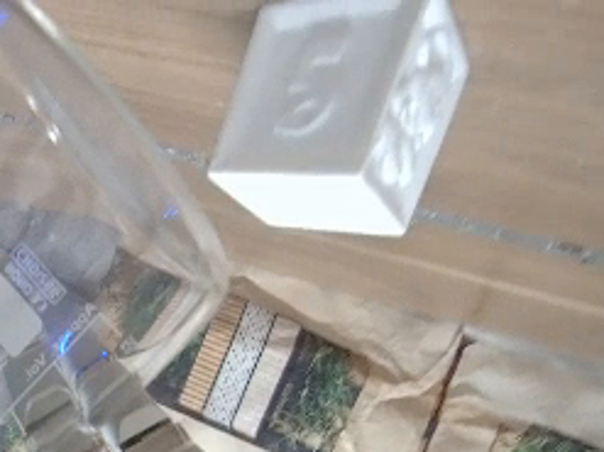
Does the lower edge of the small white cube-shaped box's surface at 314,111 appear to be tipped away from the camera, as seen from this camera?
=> no
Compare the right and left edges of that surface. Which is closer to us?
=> the right edge
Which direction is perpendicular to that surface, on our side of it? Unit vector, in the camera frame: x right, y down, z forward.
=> (-0.32, -0.36, -0.88)
